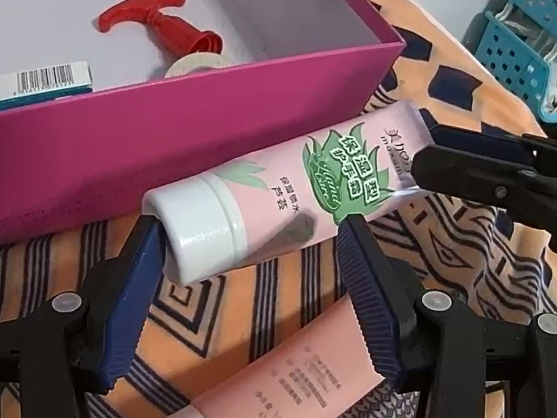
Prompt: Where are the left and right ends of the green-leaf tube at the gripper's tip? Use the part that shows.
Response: <154, 244> and <431, 137>

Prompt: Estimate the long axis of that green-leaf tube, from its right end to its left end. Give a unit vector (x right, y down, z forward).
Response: [-0.78, 0.31, -0.54]

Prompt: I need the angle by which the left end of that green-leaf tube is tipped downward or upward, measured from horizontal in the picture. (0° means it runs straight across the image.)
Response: down by 21 deg

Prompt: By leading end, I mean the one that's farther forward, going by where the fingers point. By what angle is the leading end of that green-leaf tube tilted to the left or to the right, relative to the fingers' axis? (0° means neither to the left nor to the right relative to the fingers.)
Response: right by 55 deg

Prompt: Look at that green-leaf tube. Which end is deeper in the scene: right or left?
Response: right

